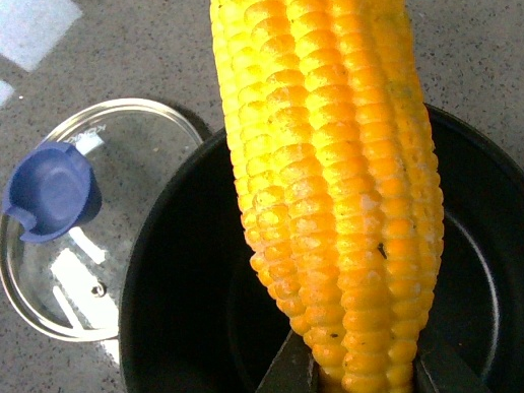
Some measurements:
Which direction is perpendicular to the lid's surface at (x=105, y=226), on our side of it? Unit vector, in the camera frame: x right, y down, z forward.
[-0.34, -0.31, -0.89]

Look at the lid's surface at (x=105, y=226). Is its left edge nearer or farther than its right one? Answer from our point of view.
Farther

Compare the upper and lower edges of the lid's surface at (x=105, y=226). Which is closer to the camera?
The lower edge

